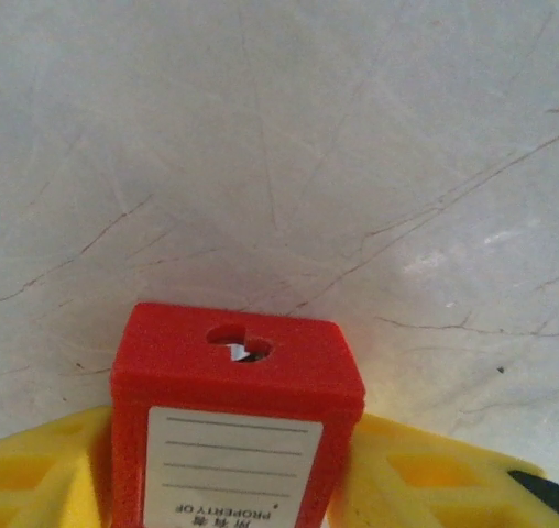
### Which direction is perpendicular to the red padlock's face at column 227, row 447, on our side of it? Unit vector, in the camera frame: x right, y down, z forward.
x=0.12, y=0.42, z=-0.90

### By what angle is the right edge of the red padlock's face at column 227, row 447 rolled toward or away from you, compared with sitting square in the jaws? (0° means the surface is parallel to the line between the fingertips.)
toward me by 1°

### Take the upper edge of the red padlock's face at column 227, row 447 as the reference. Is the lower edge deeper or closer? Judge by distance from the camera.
deeper

